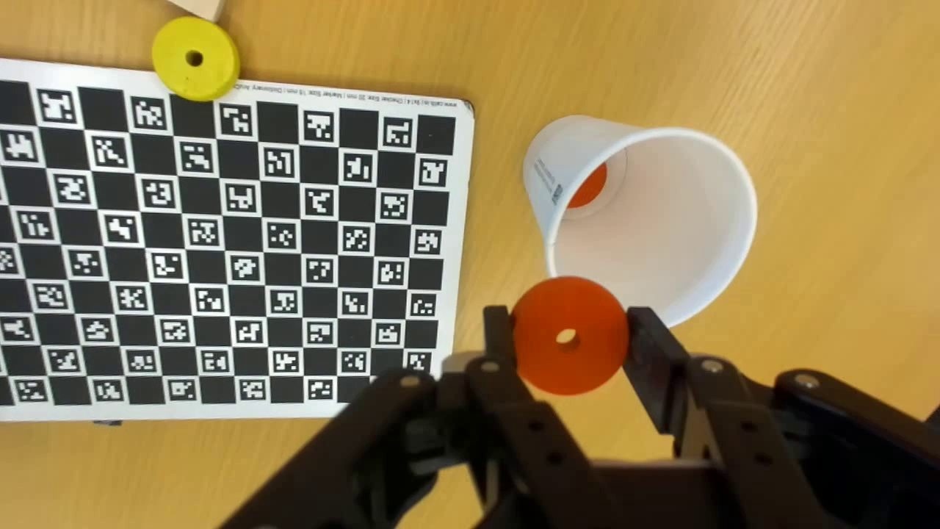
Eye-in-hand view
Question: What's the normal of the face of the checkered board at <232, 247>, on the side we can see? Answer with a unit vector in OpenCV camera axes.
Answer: [0.14, 0.38, -0.92]

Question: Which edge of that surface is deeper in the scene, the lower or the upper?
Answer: Lower.

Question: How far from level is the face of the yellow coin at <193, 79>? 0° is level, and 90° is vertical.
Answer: 13 degrees.

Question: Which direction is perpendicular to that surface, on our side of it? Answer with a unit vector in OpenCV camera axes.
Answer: [0.13, 0.18, -0.97]

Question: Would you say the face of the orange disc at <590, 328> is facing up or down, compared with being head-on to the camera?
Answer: Down.

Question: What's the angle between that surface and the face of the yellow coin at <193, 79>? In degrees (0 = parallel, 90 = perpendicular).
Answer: 7 degrees.

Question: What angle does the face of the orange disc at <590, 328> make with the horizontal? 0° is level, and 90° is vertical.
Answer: 16 degrees.

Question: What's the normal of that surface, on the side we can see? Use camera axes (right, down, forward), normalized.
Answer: [0.02, 0.16, -0.99]

